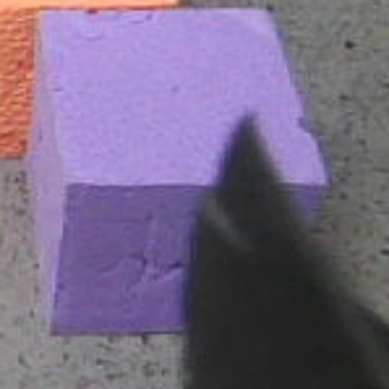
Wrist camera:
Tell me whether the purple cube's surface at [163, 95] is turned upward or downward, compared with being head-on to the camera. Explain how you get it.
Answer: Normal (right, down, forward): x=0.16, y=-0.65, z=-0.74
Result: up
